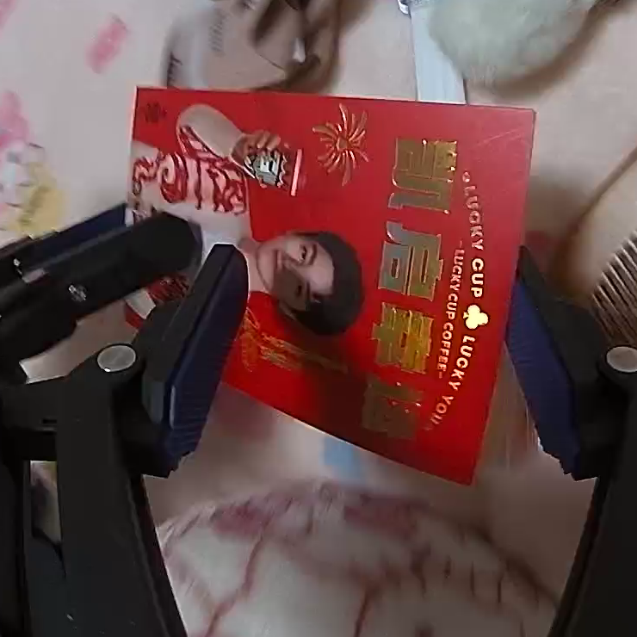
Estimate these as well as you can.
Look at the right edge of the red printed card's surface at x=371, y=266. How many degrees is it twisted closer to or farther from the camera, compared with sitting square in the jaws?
31 degrees closer
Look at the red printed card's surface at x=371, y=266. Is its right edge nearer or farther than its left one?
Nearer
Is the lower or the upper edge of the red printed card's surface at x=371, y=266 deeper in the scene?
Lower
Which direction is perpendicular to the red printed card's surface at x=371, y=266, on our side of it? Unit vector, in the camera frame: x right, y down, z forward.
(-0.58, 0.20, -0.79)
